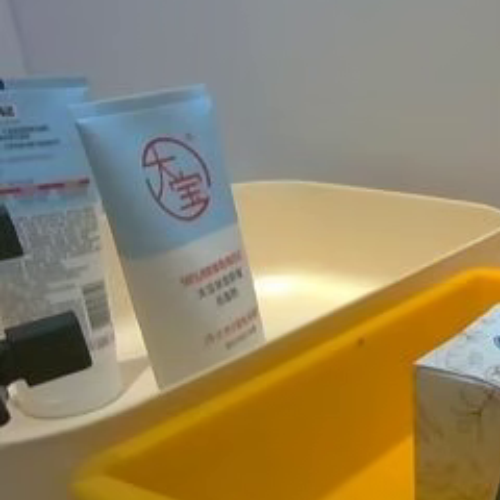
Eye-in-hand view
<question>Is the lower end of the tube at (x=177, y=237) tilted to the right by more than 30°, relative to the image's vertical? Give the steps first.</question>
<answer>Ends: lower (x=212, y=376); upper (x=140, y=90)
Result: No.</answer>
